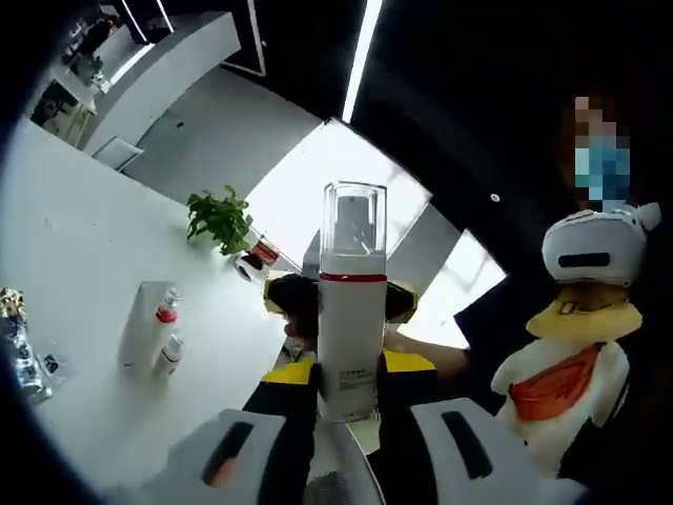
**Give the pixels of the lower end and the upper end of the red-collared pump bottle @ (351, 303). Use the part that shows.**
(348, 422) and (352, 182)

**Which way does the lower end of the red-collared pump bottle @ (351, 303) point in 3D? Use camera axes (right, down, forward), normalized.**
(-0.02, 1.00, -0.05)

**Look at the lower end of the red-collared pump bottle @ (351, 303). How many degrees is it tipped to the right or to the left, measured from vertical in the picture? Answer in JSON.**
{"direction": "left", "degrees": 1}

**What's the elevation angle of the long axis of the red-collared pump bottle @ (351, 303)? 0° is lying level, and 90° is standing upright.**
52 degrees

